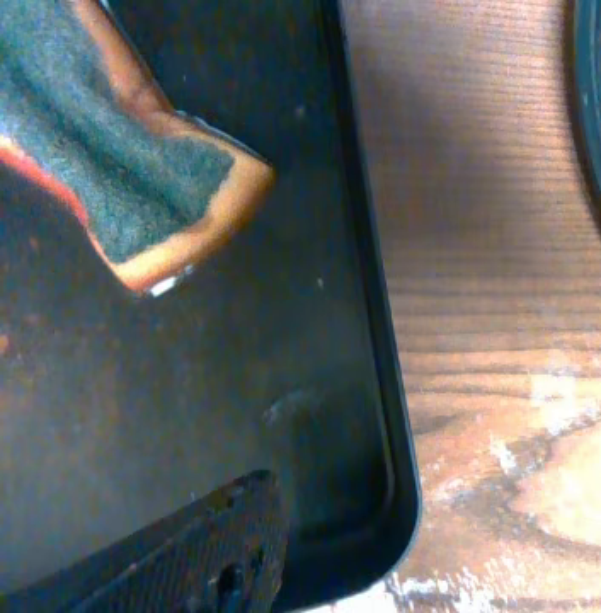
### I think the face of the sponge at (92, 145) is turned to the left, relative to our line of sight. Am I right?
yes

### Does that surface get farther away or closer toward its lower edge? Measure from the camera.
closer

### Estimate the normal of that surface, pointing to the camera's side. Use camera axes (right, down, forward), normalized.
(-0.13, -0.12, -0.98)

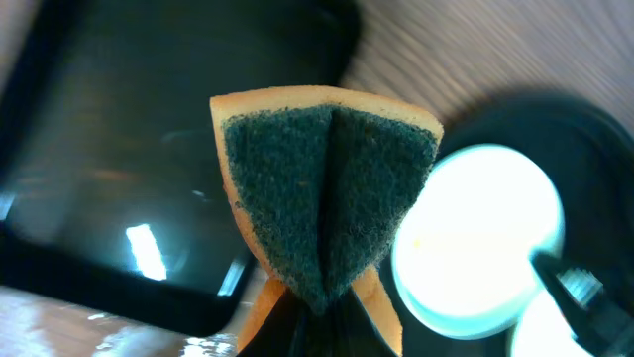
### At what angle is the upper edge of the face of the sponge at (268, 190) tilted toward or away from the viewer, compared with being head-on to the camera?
8 degrees toward

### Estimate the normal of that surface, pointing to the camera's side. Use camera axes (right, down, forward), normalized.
(0.09, 0.10, -0.99)

